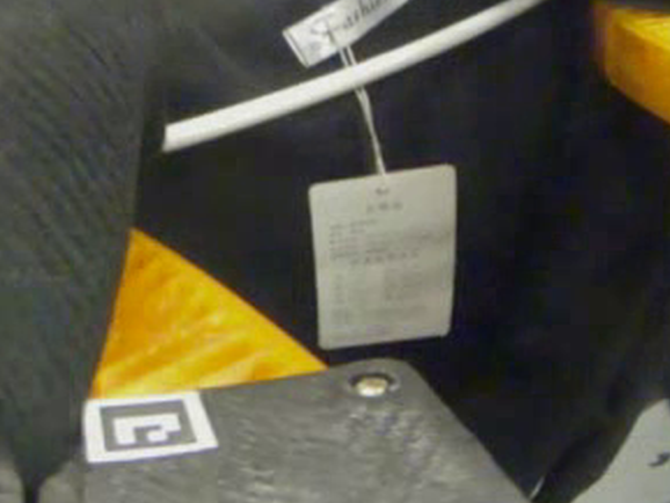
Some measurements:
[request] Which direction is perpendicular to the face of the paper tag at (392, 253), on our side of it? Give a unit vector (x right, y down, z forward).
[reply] x=0.19, y=0.41, z=-0.89
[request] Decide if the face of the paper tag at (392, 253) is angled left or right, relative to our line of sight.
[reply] Right
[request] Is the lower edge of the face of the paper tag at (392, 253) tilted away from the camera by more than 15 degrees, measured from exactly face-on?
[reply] Yes
